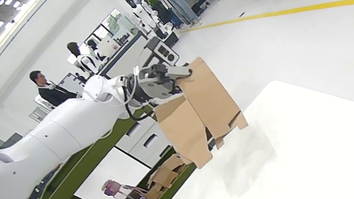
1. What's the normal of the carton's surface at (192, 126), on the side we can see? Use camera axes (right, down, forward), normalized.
[-0.46, -0.37, -0.81]
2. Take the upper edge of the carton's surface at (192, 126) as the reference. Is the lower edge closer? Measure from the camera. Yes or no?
Yes.
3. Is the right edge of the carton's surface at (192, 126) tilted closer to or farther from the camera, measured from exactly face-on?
Closer.
